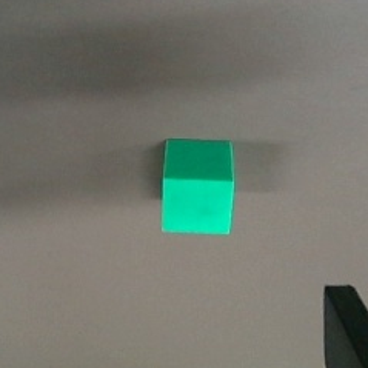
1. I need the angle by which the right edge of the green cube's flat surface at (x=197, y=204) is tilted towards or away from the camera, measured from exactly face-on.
6 deg towards
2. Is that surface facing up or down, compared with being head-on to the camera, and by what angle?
36 deg down
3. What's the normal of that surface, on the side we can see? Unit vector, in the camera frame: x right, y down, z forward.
[-0.10, 0.55, -0.83]
